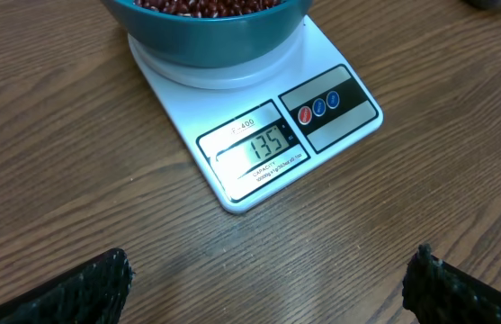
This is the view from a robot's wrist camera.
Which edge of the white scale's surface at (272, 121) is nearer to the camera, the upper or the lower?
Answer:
Lower.
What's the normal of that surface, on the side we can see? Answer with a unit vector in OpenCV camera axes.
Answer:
[0.06, -0.28, -0.96]
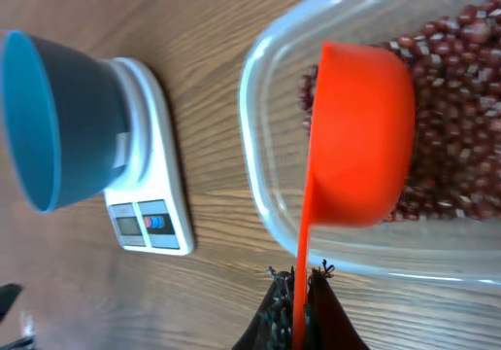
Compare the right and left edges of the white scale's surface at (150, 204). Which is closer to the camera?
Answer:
Right.
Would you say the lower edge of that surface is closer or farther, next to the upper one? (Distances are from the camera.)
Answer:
Farther.
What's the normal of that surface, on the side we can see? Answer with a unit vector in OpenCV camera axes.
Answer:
[-0.70, 0.23, -0.68]
